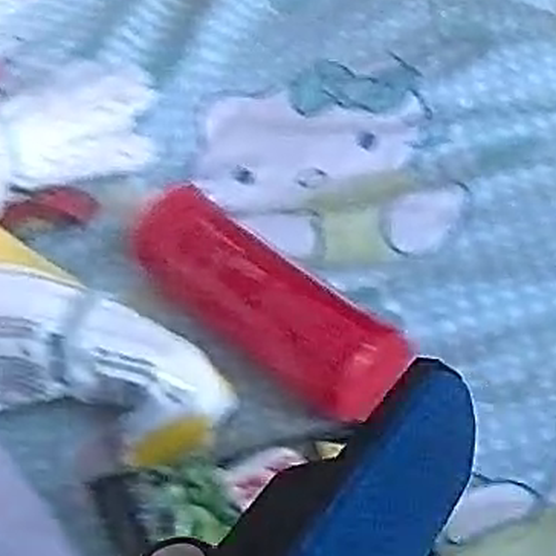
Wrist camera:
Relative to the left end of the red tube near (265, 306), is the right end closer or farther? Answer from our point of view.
closer

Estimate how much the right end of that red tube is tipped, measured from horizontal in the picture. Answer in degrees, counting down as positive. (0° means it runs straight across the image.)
37

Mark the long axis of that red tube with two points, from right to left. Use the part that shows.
(393, 396) and (142, 208)

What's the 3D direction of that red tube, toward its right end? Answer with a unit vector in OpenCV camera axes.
x=0.69, y=0.46, z=-0.57

